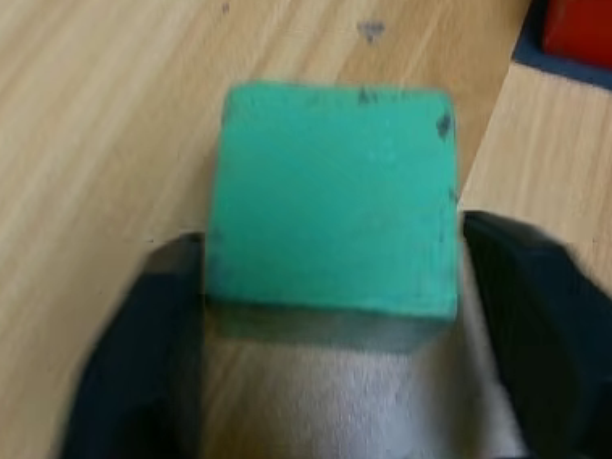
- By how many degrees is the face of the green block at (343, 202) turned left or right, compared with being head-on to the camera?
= Right by 4°.
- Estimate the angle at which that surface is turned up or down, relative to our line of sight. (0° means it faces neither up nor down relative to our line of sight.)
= Up by 21°.
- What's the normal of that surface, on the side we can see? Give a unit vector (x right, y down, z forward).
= (0.01, -0.31, -0.95)
